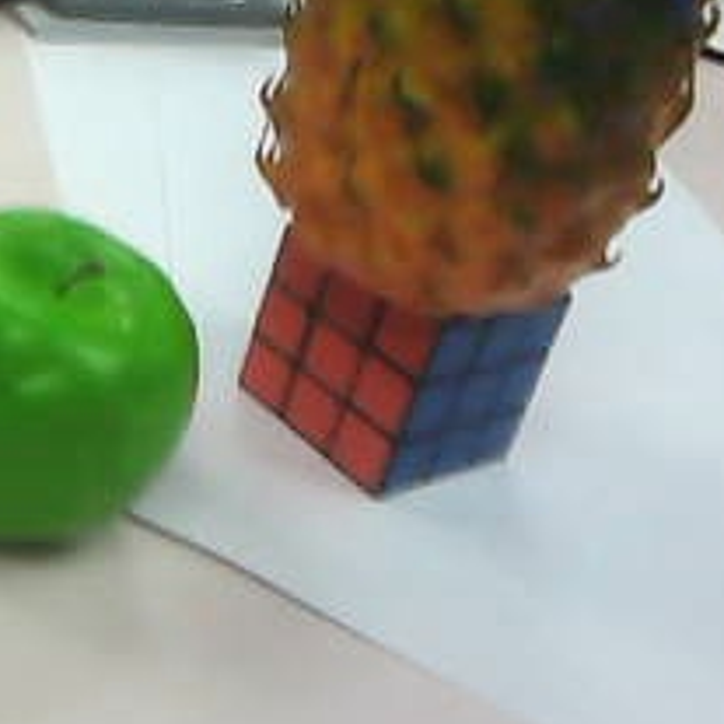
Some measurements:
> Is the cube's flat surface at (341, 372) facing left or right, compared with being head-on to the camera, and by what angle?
Left by 43°
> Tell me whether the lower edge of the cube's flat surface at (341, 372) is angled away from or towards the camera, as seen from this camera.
Away from the camera
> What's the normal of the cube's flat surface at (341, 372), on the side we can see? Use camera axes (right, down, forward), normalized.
[-0.65, 0.23, -0.72]
